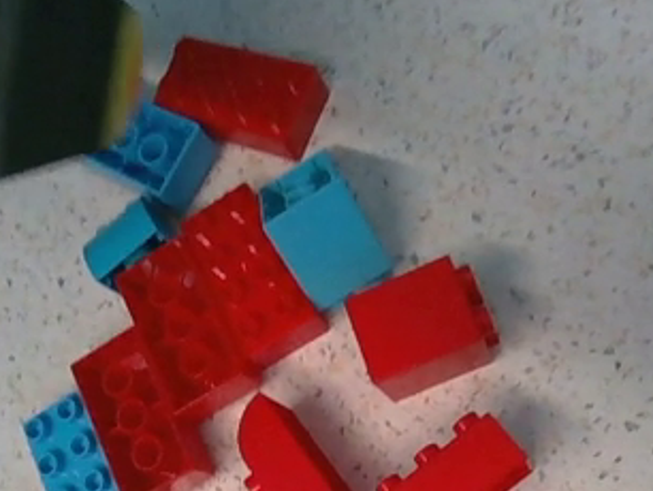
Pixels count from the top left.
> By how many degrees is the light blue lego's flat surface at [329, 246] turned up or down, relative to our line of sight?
down by 20 degrees
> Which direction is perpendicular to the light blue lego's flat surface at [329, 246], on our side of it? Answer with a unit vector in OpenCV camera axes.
[0.07, 0.34, -0.94]
